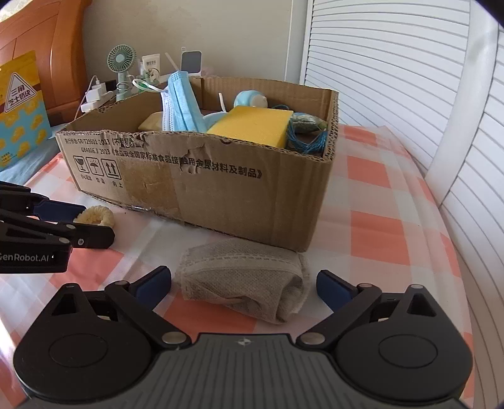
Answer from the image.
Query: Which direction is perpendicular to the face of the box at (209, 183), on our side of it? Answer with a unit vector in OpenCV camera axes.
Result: (-0.31, 0.60, -0.73)
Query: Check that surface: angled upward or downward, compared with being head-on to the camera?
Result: Down
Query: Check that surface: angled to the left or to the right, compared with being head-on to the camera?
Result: Left
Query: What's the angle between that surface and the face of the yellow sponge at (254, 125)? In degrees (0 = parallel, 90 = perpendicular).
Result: 85°
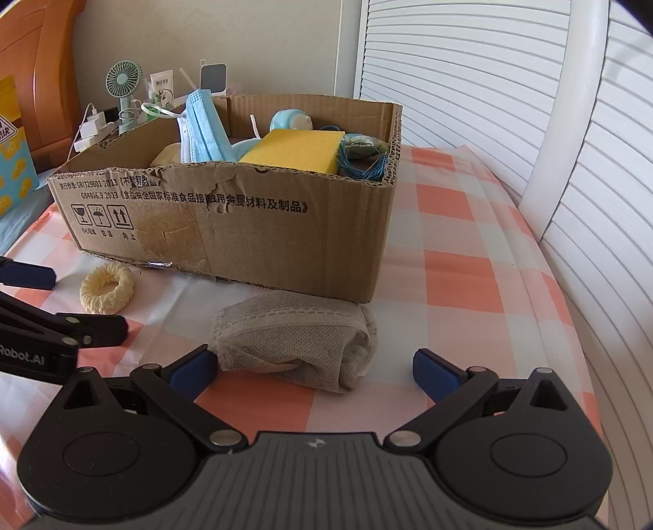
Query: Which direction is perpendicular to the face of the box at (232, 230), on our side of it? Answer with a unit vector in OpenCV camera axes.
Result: (-0.21, 0.64, -0.74)
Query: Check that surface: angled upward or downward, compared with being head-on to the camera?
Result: Down
